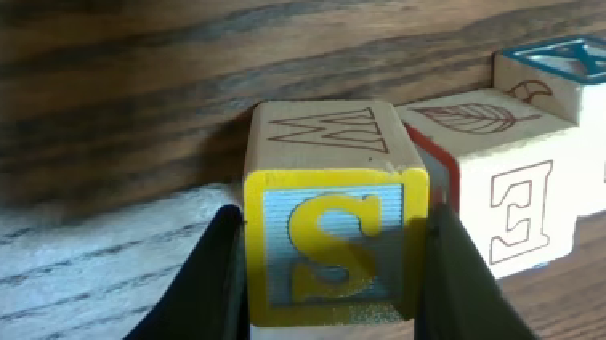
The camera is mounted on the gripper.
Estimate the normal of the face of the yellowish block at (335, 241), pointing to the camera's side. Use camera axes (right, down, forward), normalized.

[0.06, 0.35, -0.94]

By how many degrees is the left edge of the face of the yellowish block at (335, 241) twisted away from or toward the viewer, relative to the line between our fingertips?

6° toward

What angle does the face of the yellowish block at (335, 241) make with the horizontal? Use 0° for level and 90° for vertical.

17°

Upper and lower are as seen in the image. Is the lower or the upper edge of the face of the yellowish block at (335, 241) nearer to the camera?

upper

